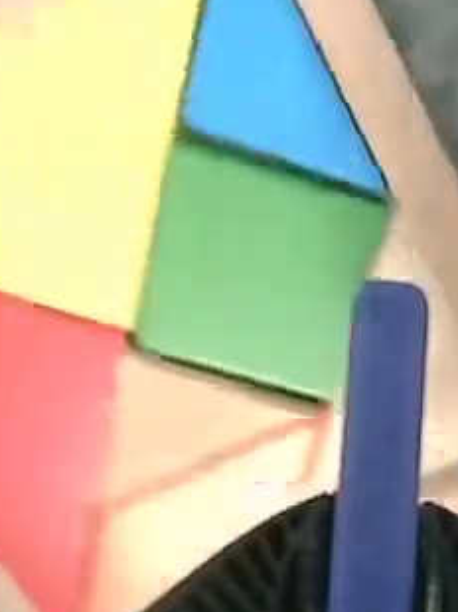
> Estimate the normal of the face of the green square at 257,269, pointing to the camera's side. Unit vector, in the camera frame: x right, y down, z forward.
x=-0.24, y=0.30, z=-0.92
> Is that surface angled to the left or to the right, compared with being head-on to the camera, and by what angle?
To the left by 13 degrees
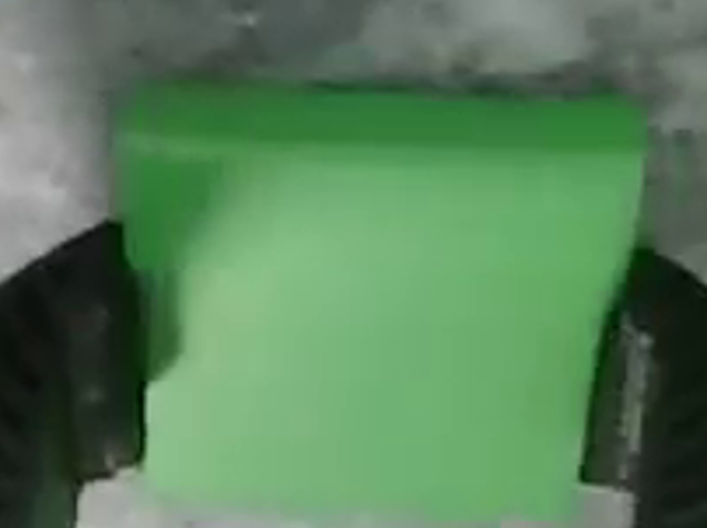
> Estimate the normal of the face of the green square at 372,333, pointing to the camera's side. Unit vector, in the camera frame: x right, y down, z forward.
x=0.00, y=0.66, z=-0.75
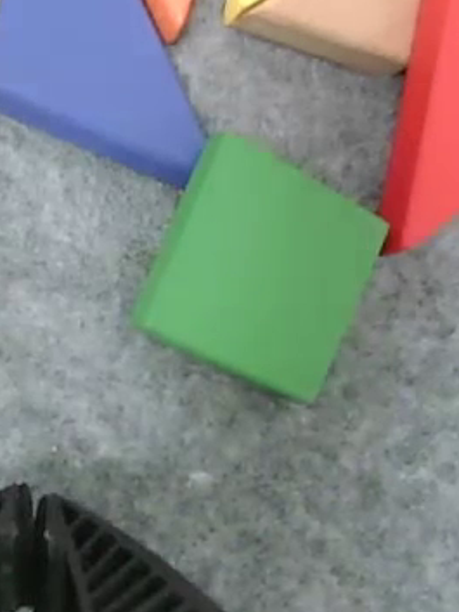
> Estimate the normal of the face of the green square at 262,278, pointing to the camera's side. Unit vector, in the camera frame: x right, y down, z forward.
x=0.37, y=-0.07, z=-0.93
